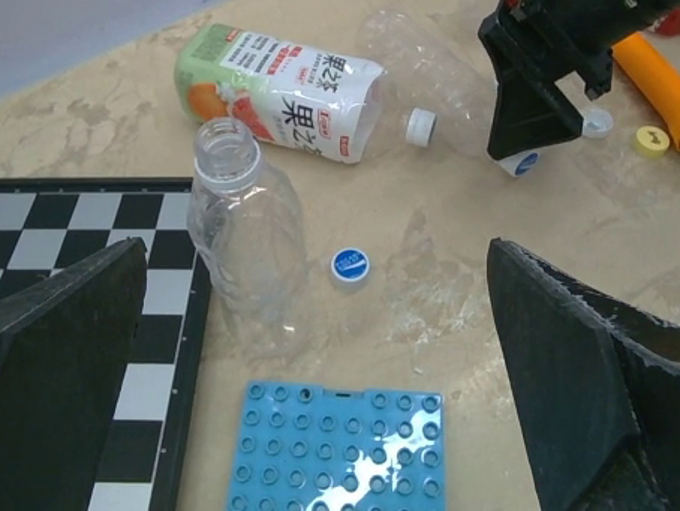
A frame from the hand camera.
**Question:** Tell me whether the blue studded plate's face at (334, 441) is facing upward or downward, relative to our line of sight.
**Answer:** Up

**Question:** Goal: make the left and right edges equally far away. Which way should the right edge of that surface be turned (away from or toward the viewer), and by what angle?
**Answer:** Turn it 2 degrees away from the viewer

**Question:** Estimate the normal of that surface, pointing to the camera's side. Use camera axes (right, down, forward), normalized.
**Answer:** (-0.02, -0.52, -0.86)

